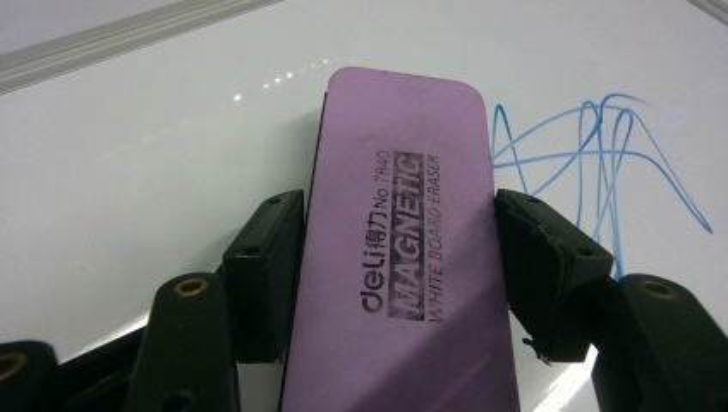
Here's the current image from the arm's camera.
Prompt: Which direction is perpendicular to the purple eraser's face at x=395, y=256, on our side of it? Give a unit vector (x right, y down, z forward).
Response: x=0.09, y=-0.45, z=-0.89

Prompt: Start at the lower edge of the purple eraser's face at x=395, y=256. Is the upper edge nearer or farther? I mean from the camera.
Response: farther

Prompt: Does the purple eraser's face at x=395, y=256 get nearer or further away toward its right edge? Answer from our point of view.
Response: further away

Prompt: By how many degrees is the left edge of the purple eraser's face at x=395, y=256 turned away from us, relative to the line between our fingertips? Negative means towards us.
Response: -5

